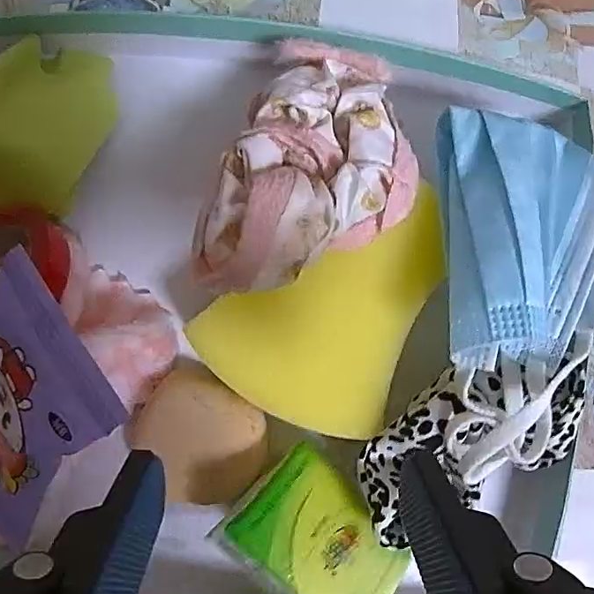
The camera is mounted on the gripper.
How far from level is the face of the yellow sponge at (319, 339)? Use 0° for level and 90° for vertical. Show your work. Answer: Normal (right, down, forward): [-0.01, -0.04, -1.00]
Up: [0.04, -0.10, -0.99]
Result: 4°
